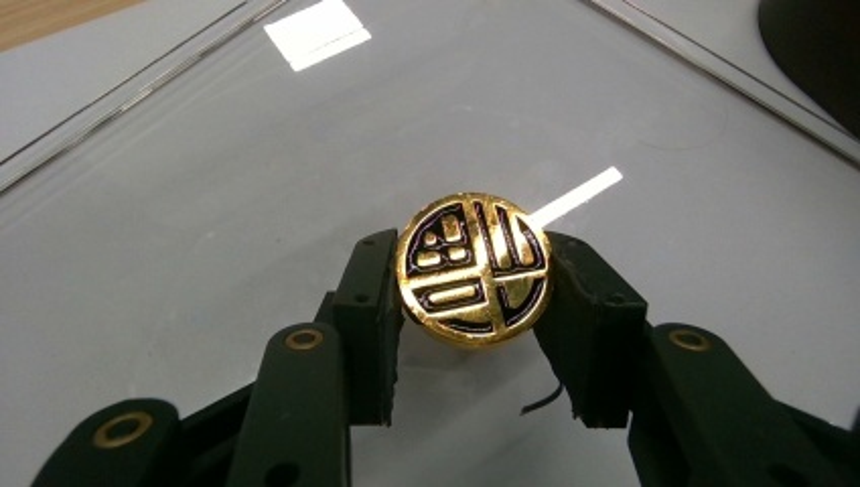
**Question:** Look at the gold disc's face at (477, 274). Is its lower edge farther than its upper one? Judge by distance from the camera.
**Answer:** no

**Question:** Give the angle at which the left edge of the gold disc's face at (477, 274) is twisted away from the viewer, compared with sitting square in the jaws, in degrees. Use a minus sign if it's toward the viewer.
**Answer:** -3

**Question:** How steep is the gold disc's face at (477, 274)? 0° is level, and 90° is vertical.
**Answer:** 2°

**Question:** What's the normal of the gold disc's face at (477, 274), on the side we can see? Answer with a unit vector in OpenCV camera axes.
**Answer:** (0.05, -0.36, -0.93)

